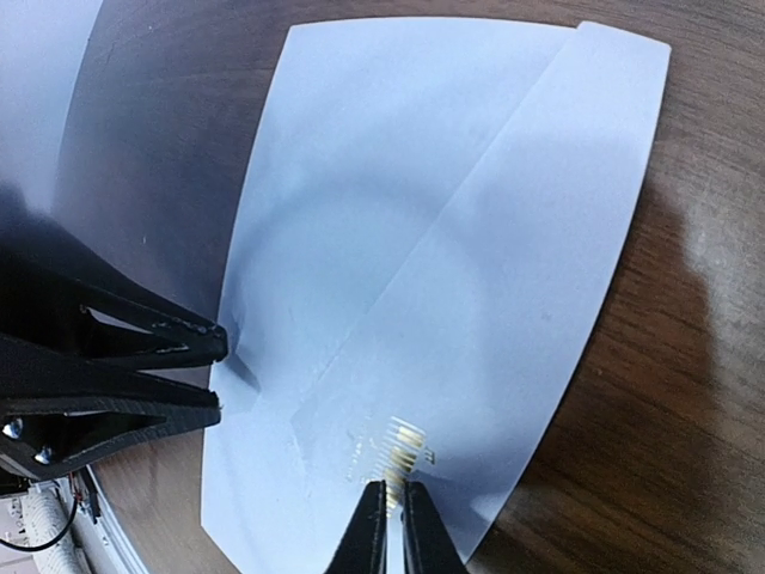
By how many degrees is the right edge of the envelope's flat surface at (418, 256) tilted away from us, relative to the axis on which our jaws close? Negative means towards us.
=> -34
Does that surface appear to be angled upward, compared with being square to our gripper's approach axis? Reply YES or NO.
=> YES
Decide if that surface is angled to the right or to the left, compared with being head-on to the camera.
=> Left.
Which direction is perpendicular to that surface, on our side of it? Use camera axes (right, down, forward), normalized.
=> [-0.58, 0.02, -0.82]
